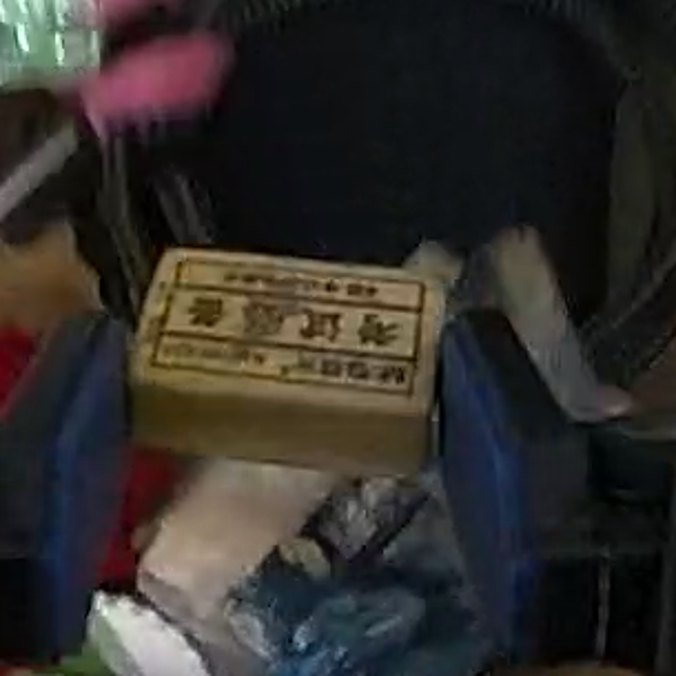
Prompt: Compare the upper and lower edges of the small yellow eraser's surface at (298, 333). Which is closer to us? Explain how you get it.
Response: Normal (right, down, forward): x=0.03, y=-0.69, z=-0.72
Result: the lower edge

